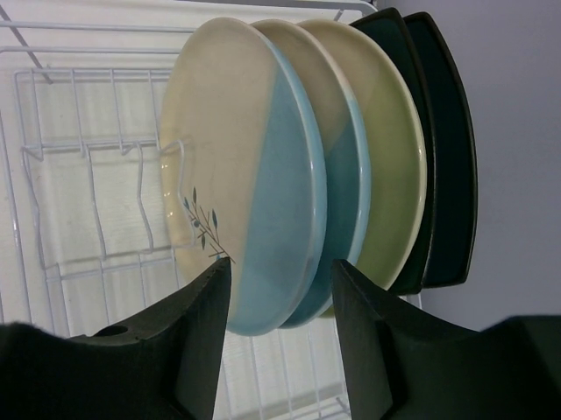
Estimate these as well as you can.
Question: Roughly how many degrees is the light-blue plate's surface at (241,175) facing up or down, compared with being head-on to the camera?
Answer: down by 7 degrees

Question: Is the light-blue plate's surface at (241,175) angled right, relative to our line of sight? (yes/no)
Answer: no

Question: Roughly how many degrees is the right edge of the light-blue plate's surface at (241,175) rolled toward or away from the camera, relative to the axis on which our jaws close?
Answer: toward by 52 degrees

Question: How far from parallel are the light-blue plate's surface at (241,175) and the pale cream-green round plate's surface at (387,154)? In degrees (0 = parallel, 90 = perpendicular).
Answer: 3 degrees

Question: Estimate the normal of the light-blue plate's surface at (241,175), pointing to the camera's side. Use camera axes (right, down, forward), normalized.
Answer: x=-0.79, y=0.12, z=-0.60

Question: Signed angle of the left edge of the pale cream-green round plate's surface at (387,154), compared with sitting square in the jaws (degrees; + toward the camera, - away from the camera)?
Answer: -49

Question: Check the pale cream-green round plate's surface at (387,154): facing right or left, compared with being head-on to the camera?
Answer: left

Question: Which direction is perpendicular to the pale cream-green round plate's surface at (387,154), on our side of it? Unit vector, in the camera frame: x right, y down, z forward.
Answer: x=-0.77, y=0.10, z=-0.64

